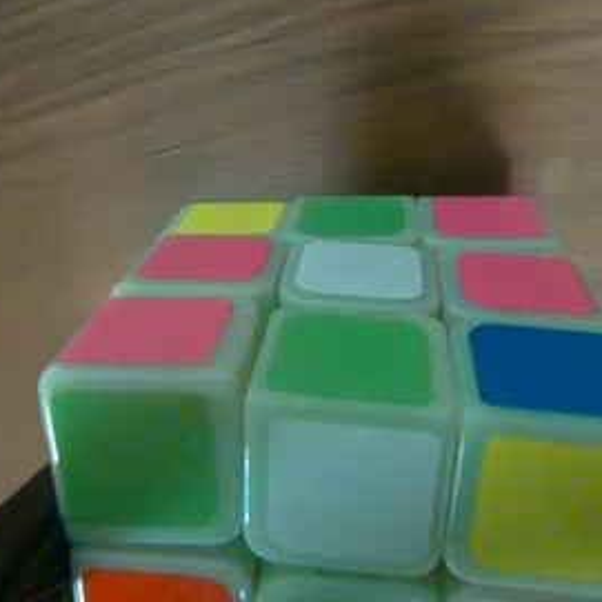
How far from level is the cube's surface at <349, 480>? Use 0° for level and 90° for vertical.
18°
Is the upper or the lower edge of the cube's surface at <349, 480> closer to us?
Upper
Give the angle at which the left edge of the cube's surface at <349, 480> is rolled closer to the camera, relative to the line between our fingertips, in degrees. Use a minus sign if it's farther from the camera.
-6
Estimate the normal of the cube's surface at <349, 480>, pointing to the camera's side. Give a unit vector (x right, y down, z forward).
[-0.13, 0.41, -0.90]
